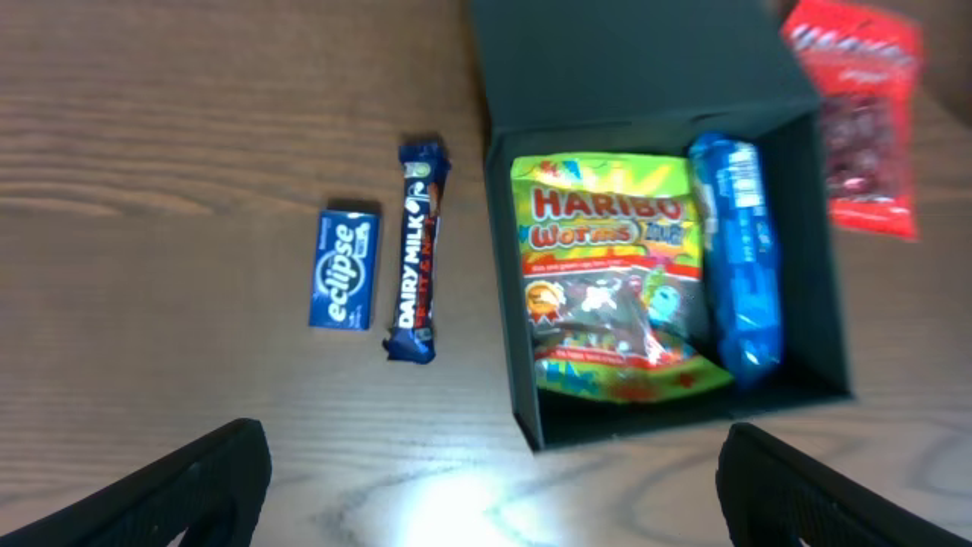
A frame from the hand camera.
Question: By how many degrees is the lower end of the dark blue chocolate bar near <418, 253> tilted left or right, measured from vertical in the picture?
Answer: left by 5°

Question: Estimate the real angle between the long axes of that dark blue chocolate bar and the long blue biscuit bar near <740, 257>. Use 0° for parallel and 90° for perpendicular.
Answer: 14°

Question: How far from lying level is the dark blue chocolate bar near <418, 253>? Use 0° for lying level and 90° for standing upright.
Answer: 0°

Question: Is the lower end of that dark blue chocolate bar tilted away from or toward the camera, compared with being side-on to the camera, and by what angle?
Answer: toward by 3°

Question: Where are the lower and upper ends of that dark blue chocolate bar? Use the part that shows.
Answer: <409, 363> and <428, 142>

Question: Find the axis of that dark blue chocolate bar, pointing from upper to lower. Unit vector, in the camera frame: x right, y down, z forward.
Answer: [-0.08, 1.00, -0.02]

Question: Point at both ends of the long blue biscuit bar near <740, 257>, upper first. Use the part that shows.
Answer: <720, 130> and <759, 386>

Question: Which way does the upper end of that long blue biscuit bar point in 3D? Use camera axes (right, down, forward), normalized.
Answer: [-0.16, -0.99, -0.01]

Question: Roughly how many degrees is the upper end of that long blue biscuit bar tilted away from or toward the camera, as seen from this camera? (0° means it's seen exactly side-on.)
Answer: toward by 3°

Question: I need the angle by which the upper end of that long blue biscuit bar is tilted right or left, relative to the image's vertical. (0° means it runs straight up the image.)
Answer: left by 9°

